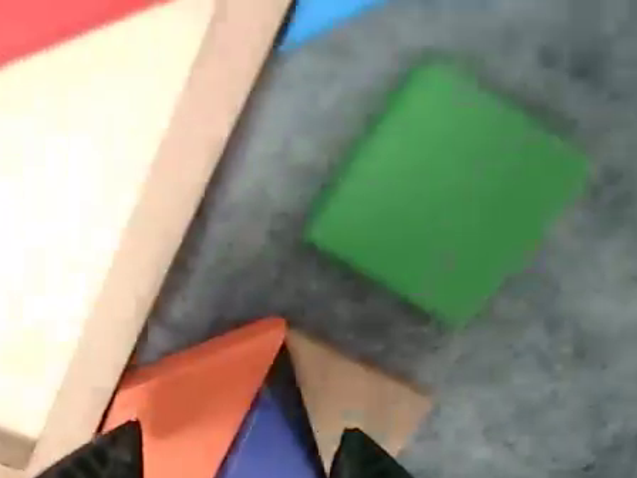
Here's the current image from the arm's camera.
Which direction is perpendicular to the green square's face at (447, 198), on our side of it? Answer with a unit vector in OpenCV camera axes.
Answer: [0.16, 0.27, -0.95]
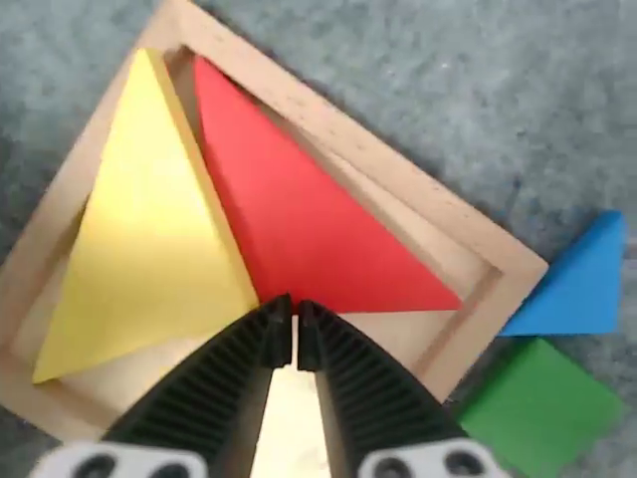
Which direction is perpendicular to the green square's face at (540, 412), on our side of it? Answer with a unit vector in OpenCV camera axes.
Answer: [-0.01, 0.18, -0.98]
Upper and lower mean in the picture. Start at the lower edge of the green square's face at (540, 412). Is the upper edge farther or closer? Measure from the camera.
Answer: closer
